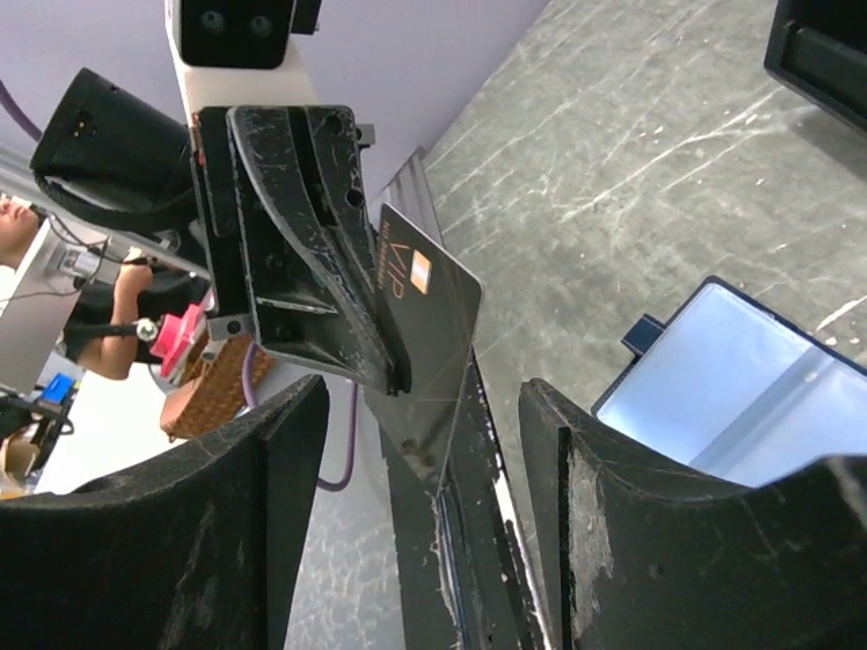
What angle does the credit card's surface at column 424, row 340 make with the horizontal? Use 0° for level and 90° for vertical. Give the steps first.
Normal (right, down, forward): x=-0.83, y=0.21, z=-0.51
Up: x=-0.76, y=-0.40, z=-0.52
Result: 36 degrees
